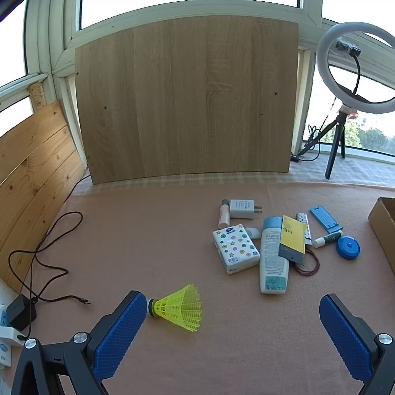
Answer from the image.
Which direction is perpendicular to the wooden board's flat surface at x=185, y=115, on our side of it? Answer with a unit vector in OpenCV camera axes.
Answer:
(-0.07, 0.47, -0.88)
